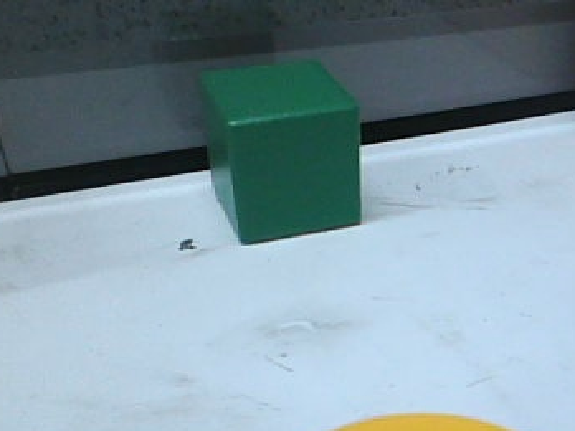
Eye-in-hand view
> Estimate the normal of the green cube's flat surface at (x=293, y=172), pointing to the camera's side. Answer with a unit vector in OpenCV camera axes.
x=0.25, y=0.47, z=-0.85
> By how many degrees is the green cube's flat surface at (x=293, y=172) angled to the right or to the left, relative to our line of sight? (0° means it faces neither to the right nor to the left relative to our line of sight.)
right by 16 degrees
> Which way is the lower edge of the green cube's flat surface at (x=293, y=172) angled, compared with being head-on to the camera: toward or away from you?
away
